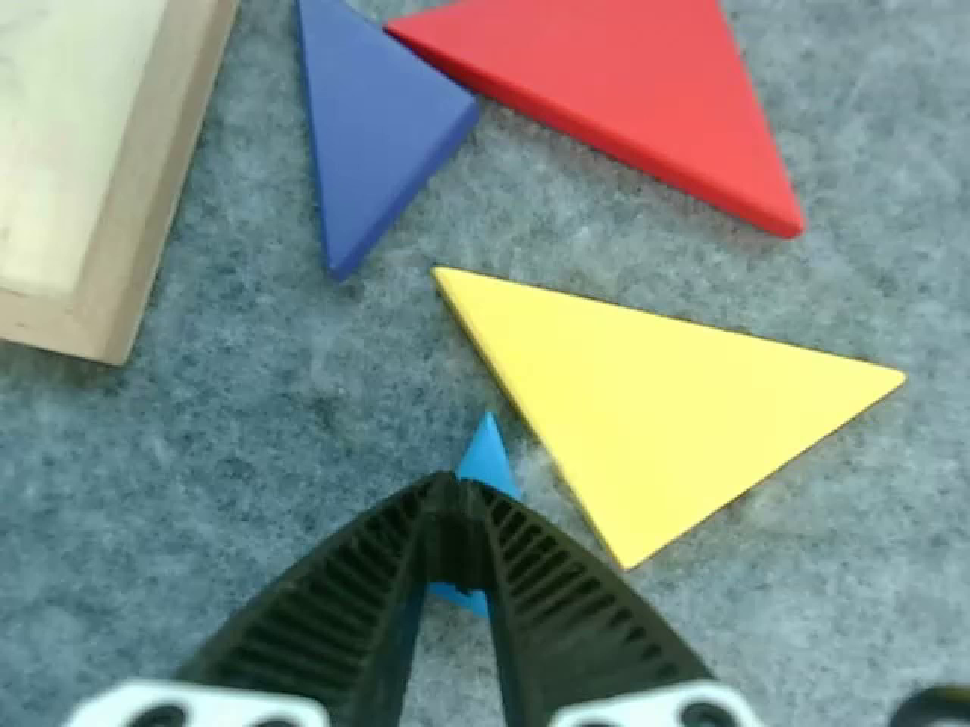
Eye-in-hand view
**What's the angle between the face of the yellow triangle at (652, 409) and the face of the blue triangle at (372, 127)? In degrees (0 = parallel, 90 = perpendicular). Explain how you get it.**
Normal (right, down, forward): [0.02, -0.16, -0.99]
Other normal: [0.01, -0.14, -0.99]
Result: 1 deg.

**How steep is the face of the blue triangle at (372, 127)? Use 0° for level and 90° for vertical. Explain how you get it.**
Normal (right, down, forward): [0.01, -0.14, -0.99]
Up: [0.02, -0.14, -0.99]
Result: 0 deg.

